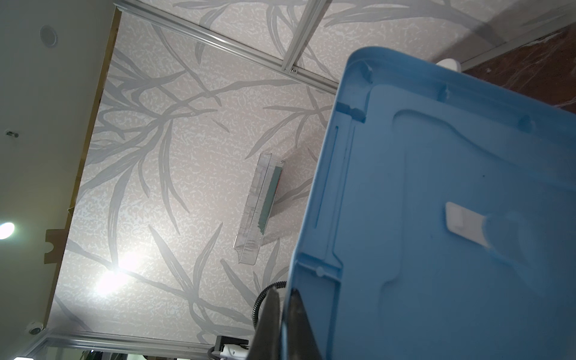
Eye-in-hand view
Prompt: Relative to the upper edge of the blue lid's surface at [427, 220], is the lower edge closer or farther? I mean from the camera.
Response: Closer

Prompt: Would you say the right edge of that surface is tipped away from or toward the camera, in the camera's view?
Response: Away from the camera

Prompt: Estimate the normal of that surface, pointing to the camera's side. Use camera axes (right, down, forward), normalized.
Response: x=0.10, y=-0.39, z=-0.92

